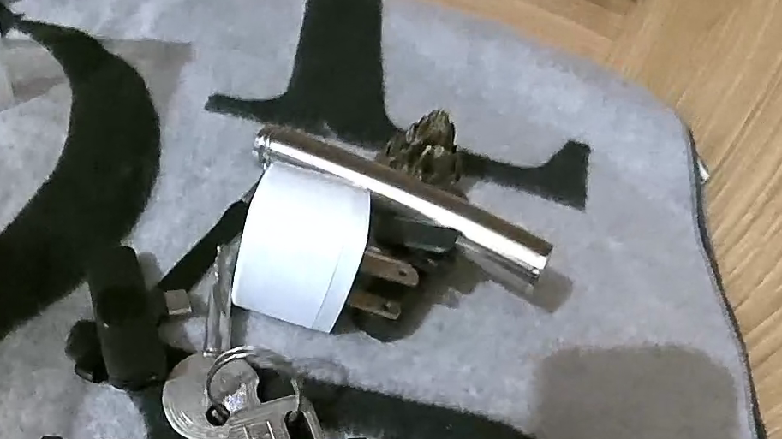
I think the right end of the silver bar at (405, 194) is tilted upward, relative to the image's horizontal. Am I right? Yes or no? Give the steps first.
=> Ends: right (544, 268); left (259, 131)
Result: no
